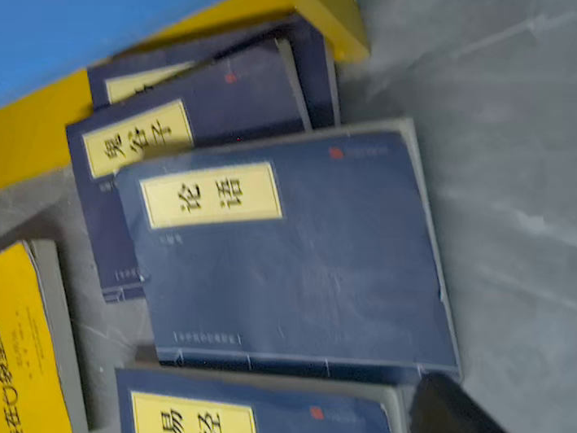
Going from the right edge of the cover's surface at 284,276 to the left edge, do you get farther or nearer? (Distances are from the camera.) Farther
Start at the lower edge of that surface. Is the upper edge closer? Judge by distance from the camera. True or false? True
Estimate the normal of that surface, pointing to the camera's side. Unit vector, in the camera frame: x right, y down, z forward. [-0.35, 0.28, -0.89]
